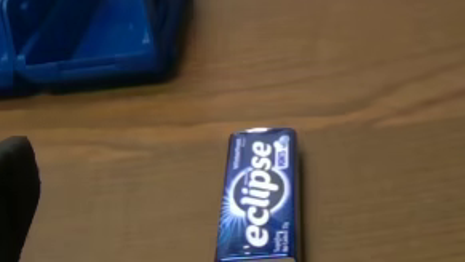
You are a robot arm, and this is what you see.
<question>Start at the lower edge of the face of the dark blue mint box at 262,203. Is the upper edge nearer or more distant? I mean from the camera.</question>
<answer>More distant.</answer>
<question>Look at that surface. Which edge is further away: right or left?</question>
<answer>Left.</answer>
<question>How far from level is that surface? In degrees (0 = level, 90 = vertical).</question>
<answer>3°.</answer>
